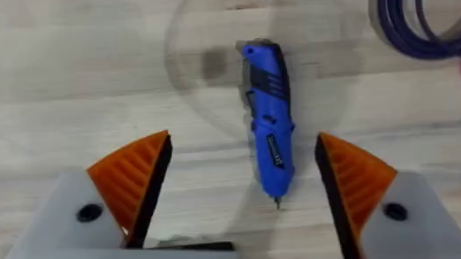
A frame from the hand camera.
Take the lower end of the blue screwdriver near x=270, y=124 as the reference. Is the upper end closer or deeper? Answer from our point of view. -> Closer.
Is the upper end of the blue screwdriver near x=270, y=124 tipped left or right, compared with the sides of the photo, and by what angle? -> 5 degrees left.
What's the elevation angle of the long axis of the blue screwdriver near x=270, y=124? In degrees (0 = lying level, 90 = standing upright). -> 3 degrees.
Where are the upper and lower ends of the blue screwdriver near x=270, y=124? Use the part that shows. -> x=263, y=39 and x=277, y=209
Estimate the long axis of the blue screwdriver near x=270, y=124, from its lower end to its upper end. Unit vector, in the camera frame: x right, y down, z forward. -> (-0.11, -0.95, -0.29)
